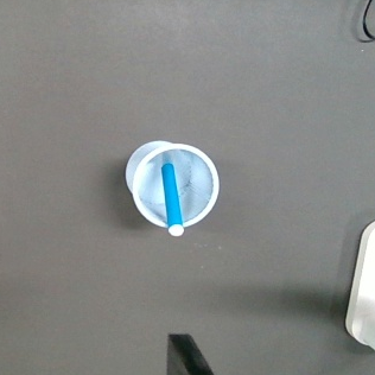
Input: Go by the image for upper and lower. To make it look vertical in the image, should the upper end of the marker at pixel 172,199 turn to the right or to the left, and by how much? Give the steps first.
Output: Ends: upper 166,163; lower 177,235
Result: Turn it 8° right.
